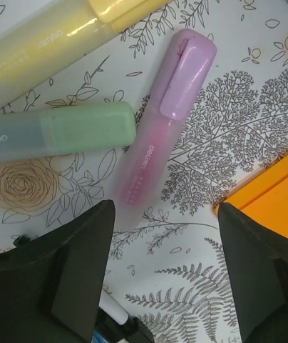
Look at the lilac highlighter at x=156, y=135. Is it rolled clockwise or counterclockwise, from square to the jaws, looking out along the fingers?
clockwise
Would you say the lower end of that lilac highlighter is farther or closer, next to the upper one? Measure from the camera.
farther
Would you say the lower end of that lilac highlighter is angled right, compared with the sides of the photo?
no
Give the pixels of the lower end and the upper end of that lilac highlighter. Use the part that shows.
x=116, y=230 and x=200, y=34
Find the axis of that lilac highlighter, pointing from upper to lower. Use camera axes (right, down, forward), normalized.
[-0.38, 0.87, 0.32]
